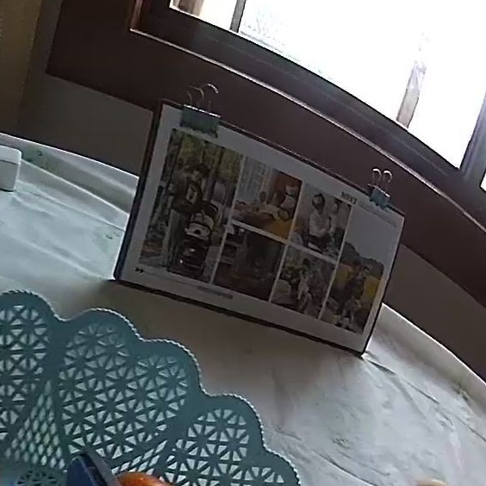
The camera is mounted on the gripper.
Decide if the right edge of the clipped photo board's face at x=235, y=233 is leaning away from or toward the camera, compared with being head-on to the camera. away
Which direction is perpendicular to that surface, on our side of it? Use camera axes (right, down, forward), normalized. x=0.49, y=0.20, z=-0.85
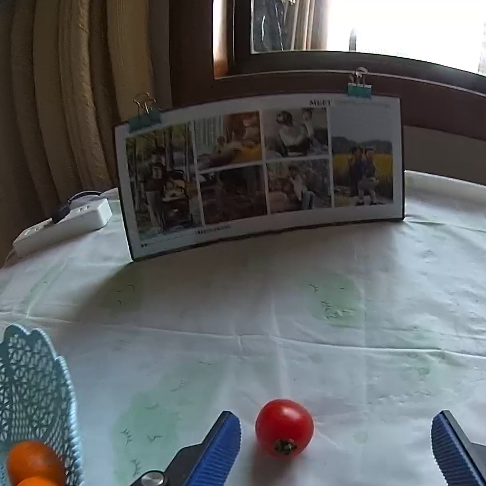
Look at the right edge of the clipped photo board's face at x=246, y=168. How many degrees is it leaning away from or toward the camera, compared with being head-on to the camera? 1 degree away
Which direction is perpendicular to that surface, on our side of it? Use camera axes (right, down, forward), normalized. x=0.02, y=0.20, z=-0.98
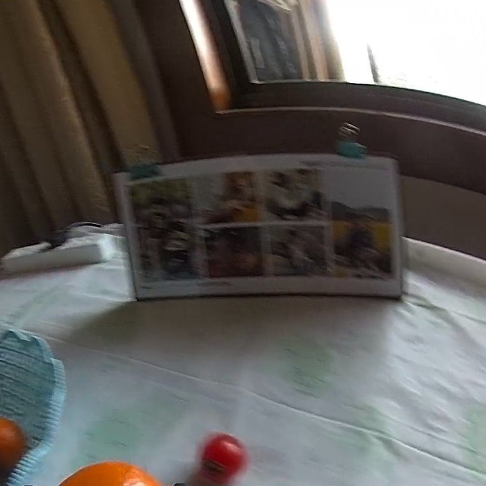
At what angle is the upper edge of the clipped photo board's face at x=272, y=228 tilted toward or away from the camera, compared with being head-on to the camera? 1 degree toward
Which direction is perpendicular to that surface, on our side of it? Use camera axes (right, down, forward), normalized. x=-0.06, y=0.06, z=-1.00
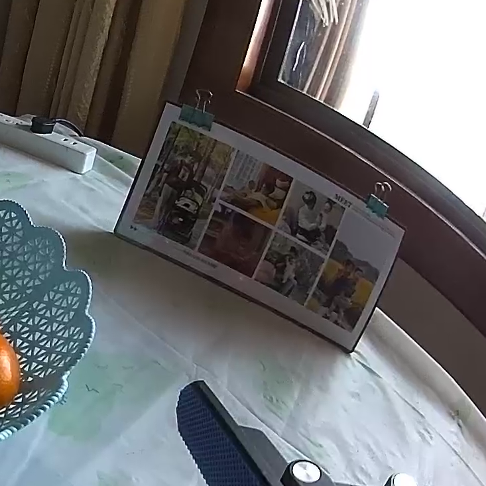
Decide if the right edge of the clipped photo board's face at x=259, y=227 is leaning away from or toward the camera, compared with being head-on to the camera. away
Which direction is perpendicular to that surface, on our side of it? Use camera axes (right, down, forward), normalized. x=0.17, y=0.10, z=-0.98
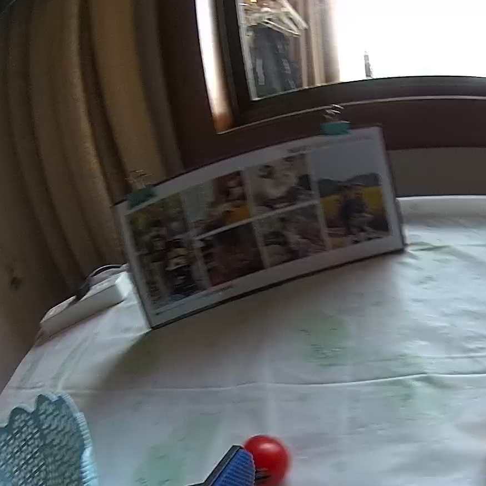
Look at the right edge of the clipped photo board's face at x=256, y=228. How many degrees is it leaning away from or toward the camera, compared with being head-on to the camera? 3 degrees toward
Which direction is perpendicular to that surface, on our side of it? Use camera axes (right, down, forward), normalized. x=-0.10, y=0.03, z=-0.99
